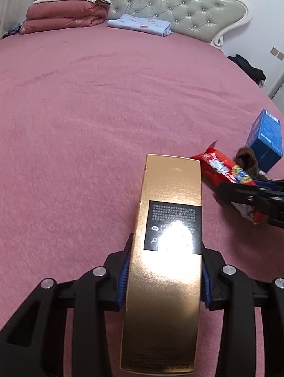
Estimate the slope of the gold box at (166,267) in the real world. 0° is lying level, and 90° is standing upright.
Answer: 4°.
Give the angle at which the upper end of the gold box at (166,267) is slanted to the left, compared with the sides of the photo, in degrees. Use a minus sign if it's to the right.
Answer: -4
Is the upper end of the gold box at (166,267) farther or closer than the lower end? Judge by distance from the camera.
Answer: Farther.
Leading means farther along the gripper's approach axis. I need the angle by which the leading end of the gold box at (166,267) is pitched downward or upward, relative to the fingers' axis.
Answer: 45° upward.
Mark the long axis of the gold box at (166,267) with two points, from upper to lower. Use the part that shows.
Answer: (173,155) and (156,375)
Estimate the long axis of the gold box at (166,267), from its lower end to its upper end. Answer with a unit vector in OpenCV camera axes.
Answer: (0.14, -0.85, 0.51)
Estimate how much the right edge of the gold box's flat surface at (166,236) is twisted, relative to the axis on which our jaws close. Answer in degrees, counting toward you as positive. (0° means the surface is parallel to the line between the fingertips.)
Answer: -5
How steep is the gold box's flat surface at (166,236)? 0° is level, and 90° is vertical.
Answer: 12°.
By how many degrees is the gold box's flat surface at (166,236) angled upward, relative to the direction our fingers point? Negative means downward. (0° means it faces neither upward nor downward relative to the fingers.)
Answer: 43
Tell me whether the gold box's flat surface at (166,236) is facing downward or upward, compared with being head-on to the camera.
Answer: Upward.
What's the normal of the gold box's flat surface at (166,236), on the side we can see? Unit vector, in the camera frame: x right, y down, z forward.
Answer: (0.00, -0.49, -0.87)
